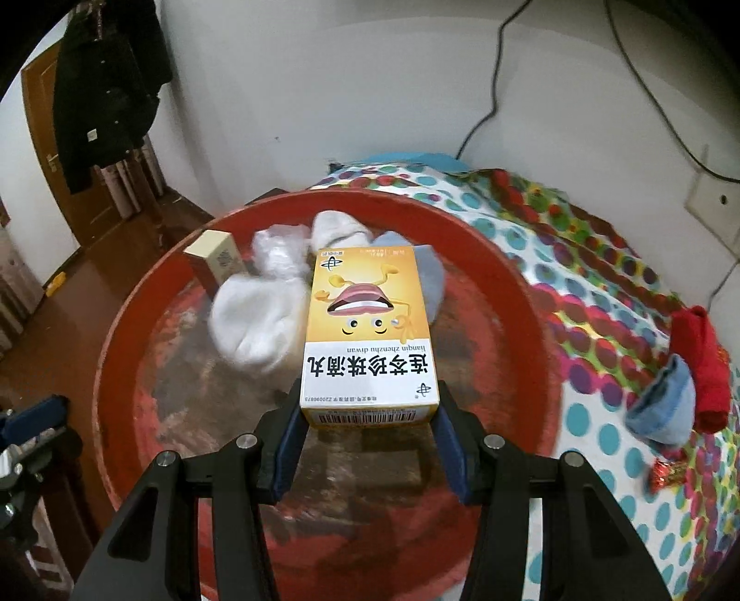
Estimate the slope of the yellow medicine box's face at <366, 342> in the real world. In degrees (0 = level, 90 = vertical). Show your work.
Normal (right, down, forward): x=-0.03, y=-0.64, z=-0.77
Up: x=-0.03, y=-0.65, z=-0.76
Result: 0°
